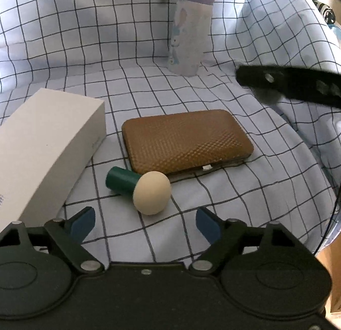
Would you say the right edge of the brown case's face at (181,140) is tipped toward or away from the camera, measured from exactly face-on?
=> Away.
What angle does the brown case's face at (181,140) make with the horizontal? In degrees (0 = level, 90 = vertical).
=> 3 degrees.
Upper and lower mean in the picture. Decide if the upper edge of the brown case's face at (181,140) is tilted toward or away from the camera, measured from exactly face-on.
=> Away.
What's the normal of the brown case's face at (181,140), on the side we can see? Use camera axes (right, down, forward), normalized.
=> [0.17, -0.54, -0.82]
